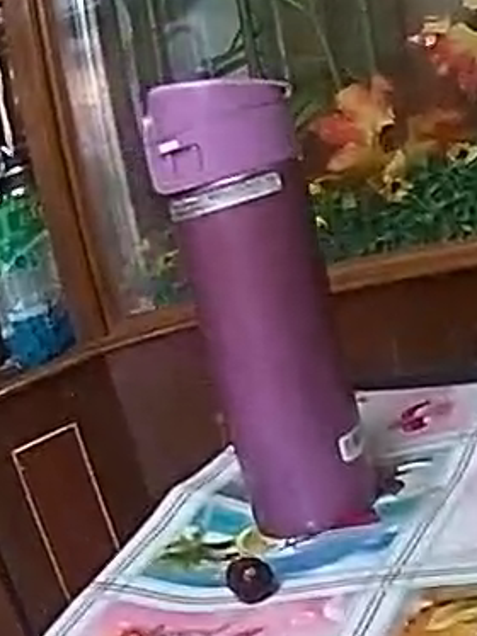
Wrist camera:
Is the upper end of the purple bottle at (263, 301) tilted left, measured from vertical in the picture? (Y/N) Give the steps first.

Ends: upper (206, 69); lower (332, 535)
Result: Y

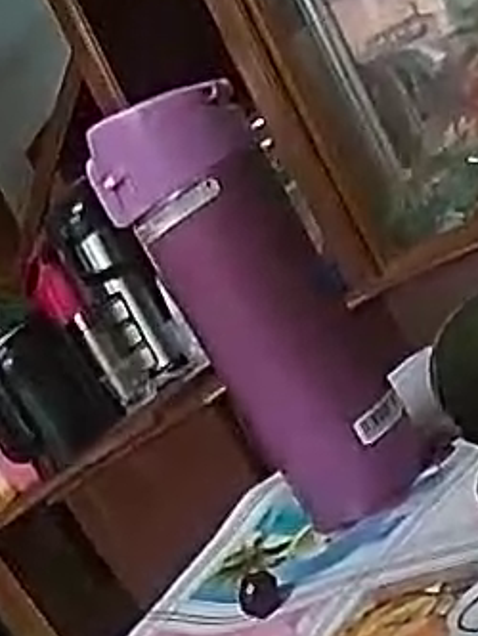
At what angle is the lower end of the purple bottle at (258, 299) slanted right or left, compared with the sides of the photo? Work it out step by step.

Ends: lower (389, 505); upper (138, 93)
Result: 31 degrees right

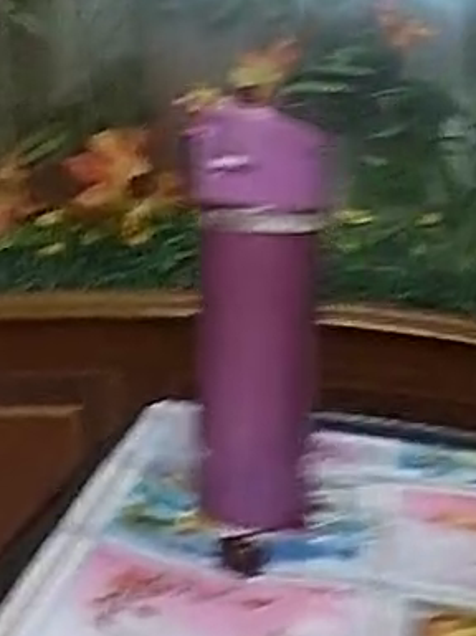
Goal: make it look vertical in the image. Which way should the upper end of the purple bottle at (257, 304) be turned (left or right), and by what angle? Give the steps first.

Ends: upper (260, 78); lower (249, 536)
Result: turn it 1 degree left

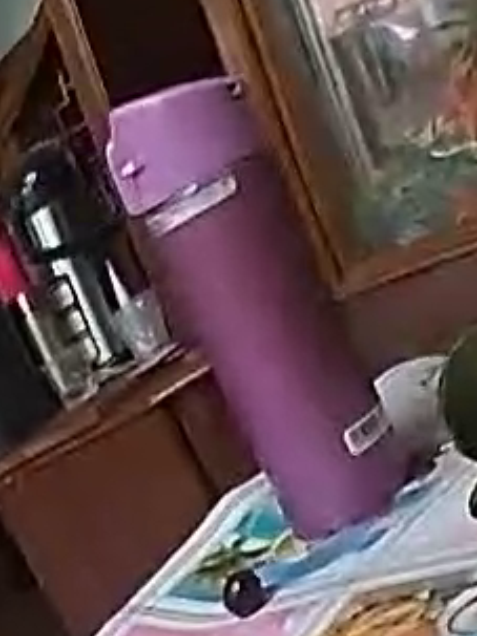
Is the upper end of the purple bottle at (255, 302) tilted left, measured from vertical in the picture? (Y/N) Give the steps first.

Ends: upper (158, 83); lower (365, 520)
Result: Y

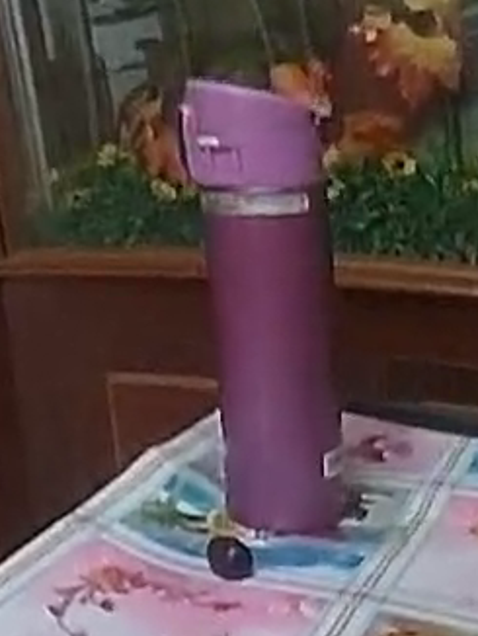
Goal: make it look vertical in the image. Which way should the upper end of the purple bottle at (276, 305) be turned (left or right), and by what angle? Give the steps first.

Ends: upper (253, 76); lower (286, 537)
Result: turn it 4 degrees right

